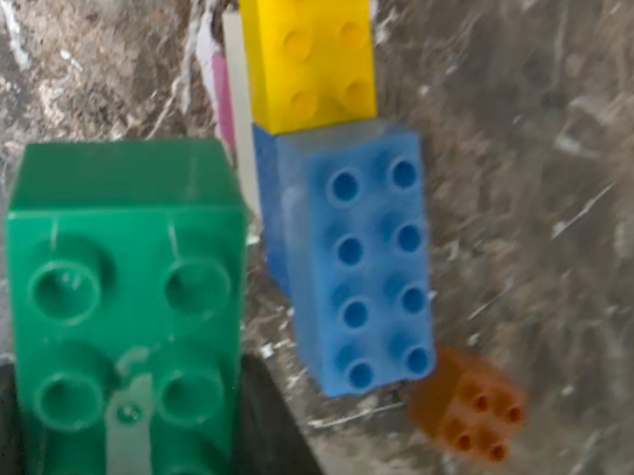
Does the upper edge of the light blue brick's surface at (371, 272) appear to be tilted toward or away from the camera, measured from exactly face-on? Toward.
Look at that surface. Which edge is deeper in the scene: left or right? Right.
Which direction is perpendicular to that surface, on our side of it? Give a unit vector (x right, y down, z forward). x=0.35, y=0.36, z=-0.86
